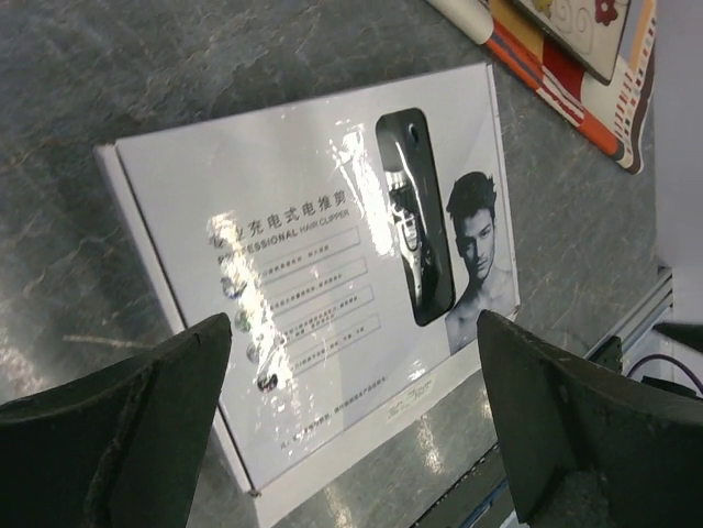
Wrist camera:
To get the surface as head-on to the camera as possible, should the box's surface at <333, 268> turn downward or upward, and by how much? Turn it 10° up.
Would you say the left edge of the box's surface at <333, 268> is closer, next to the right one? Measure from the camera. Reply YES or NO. YES
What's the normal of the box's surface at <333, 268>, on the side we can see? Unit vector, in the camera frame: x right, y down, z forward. [0.56, 0.14, -0.81]
